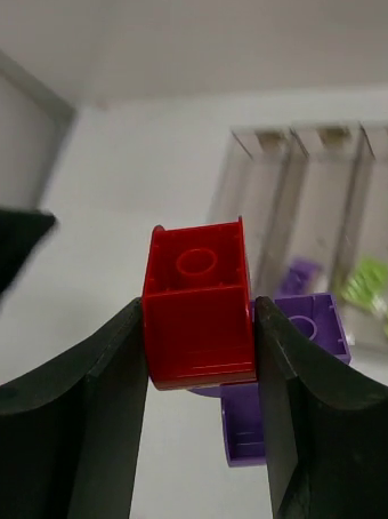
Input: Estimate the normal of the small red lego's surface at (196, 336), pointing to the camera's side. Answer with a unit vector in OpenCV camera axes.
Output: x=-0.09, y=0.16, z=-0.98
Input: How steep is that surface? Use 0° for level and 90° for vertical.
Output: 38 degrees
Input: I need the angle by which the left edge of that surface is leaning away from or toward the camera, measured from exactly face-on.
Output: away from the camera by 5 degrees
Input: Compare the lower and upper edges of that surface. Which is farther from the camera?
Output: the lower edge
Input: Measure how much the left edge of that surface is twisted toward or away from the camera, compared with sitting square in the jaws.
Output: away from the camera by 1 degree
